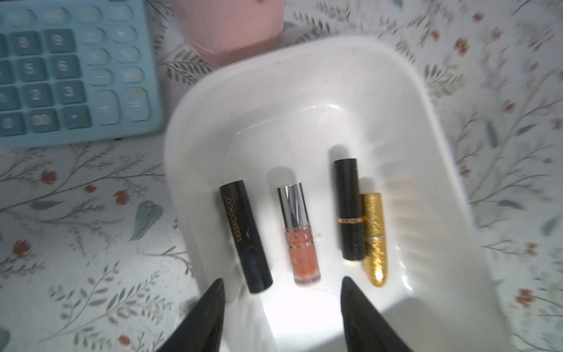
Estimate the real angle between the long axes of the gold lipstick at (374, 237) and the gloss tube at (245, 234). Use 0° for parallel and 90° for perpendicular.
15 degrees
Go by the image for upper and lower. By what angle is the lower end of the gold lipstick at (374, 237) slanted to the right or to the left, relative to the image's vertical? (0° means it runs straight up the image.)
right by 4 degrees
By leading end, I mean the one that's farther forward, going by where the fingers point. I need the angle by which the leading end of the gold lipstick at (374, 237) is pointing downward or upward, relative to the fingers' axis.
up by 59 degrees
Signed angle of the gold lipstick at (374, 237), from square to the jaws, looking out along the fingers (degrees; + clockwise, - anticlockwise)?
-3
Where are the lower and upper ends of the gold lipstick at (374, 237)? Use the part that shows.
(377, 286) and (371, 192)
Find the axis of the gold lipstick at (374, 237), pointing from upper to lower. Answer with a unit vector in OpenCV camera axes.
[0.04, 1.00, -0.07]
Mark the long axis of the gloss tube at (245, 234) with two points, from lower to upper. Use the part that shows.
(261, 291) and (231, 182)
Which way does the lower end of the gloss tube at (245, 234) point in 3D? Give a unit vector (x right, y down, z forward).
[0.30, 0.95, -0.08]
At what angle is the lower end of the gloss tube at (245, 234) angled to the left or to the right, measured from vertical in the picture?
right by 15 degrees
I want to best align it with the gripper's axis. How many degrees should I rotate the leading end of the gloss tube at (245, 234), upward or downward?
turn it down by 58 degrees
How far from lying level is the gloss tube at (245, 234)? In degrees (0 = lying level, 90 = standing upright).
3 degrees
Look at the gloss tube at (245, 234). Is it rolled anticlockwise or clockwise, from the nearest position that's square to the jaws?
anticlockwise
